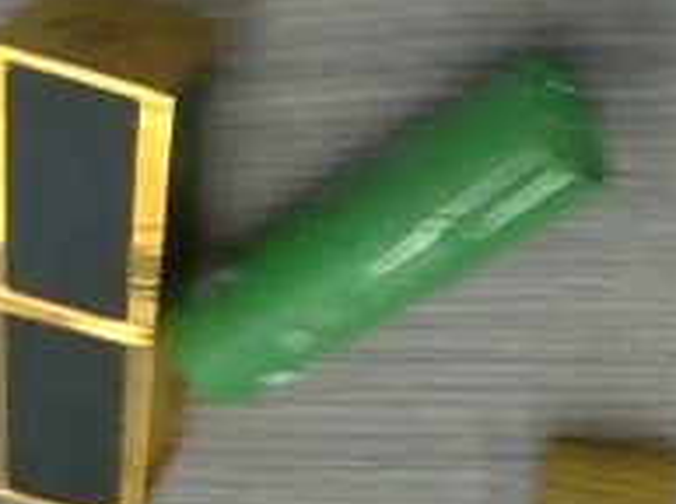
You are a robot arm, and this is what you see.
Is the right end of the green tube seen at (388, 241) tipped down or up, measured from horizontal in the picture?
Up.
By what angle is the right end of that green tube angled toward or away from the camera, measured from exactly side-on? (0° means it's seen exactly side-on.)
26° toward the camera.
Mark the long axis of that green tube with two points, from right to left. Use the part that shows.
(590, 104) and (185, 380)
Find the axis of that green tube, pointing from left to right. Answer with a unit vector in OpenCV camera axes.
(0.73, -0.51, -0.45)
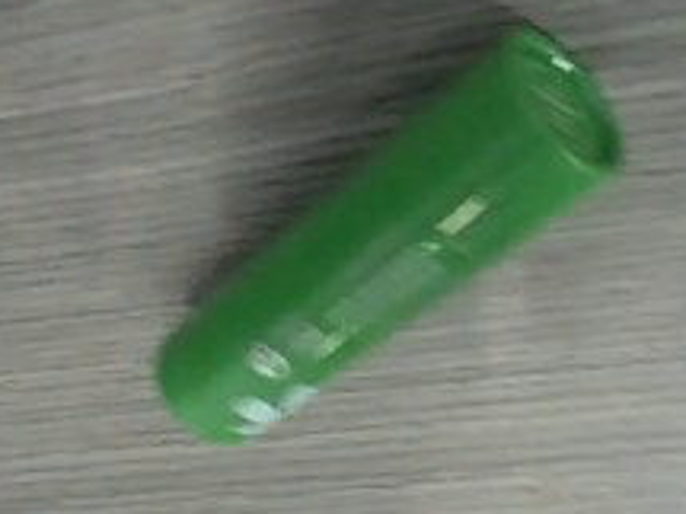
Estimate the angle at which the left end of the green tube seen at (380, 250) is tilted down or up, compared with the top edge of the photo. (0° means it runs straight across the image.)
38° down.
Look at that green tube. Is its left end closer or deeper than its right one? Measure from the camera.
Deeper.
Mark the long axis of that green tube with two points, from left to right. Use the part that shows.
(174, 414) and (594, 81)
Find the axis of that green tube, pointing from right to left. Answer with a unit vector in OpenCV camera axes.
(-0.66, 0.53, 0.53)
